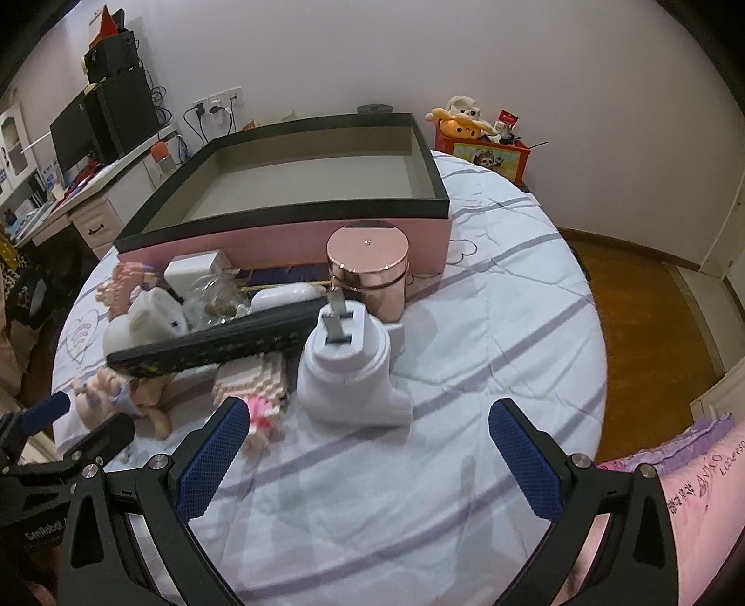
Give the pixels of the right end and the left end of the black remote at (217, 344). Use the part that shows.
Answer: (330, 316) and (108, 372)
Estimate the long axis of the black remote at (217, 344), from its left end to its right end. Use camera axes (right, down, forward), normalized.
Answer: x=0.95, y=-0.22, z=0.23
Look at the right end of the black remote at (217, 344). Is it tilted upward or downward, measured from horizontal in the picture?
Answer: Up
